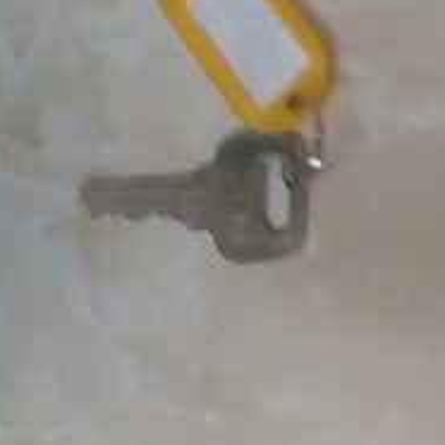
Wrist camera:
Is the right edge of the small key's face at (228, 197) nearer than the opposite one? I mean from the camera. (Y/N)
Y

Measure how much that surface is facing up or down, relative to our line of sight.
Up by 8 degrees.

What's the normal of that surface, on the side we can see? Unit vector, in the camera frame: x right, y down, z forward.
(-0.56, -0.09, -0.83)

